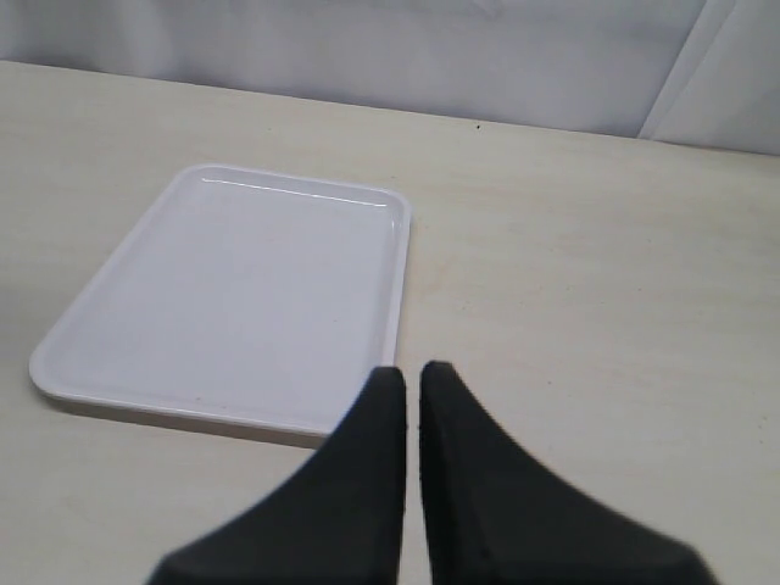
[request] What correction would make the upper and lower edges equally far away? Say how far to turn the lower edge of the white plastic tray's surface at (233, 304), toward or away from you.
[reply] Turn it 49 degrees away from me
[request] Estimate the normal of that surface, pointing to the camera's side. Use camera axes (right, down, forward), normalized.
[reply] x=0.13, y=-0.77, z=-0.62
